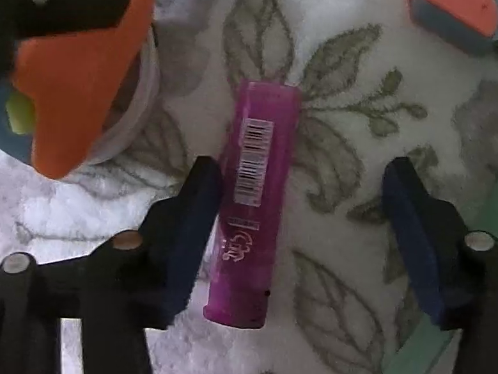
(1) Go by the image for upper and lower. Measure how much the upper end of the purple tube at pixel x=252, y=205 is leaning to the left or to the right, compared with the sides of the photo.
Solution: 8° to the right
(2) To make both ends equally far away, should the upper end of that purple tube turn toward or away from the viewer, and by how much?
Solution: turn it 6° away from the viewer
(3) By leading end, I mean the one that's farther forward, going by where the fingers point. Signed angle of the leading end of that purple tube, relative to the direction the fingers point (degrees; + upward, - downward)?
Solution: 59
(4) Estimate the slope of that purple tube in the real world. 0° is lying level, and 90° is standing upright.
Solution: 2°
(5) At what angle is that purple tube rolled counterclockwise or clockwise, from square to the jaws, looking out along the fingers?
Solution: 9° clockwise
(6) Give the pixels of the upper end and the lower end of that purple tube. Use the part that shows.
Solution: x=270, y=80 and x=236, y=328
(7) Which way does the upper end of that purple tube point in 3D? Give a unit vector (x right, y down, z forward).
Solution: (0.14, -0.99, -0.05)
